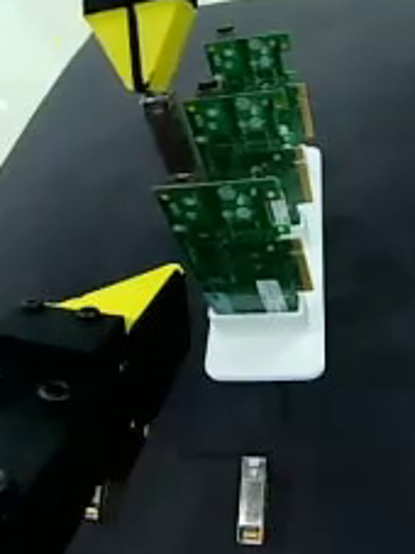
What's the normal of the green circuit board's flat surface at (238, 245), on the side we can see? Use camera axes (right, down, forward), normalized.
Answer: [-0.12, 0.80, -0.59]
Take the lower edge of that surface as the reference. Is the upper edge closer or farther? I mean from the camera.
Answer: closer
